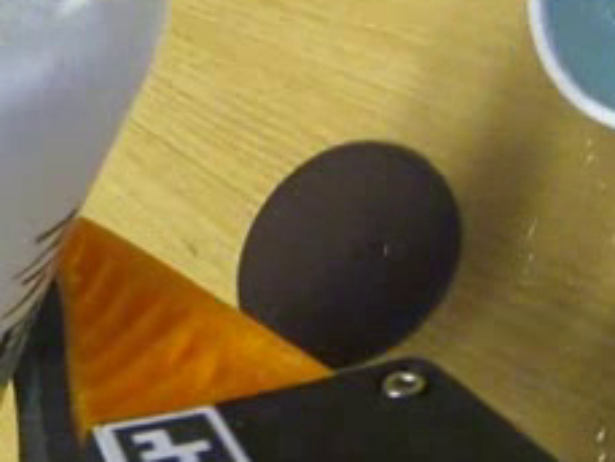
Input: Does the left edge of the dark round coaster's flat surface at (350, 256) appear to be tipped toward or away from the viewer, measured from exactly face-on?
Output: Away from the viewer
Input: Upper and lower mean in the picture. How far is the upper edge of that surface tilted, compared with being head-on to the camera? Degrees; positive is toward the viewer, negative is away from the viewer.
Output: -2
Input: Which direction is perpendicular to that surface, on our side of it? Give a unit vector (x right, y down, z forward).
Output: (-0.55, -0.06, -0.83)
